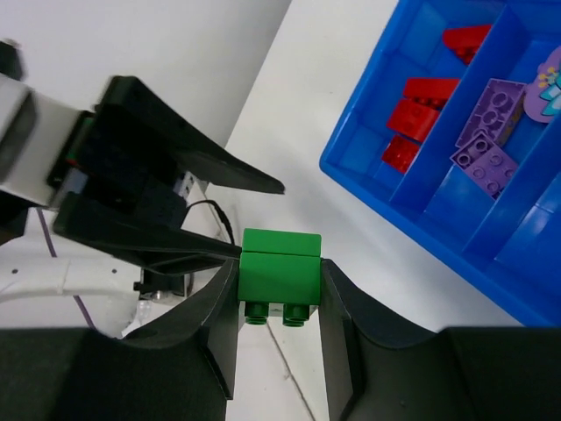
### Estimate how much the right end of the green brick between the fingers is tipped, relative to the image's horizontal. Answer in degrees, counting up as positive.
-4

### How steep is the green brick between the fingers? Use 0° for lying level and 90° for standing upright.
55°

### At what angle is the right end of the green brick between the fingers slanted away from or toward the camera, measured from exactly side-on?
2° away

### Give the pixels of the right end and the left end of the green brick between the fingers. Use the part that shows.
(321, 245) and (242, 240)

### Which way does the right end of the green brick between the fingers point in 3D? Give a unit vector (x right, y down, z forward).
(1.00, 0.07, 0.03)

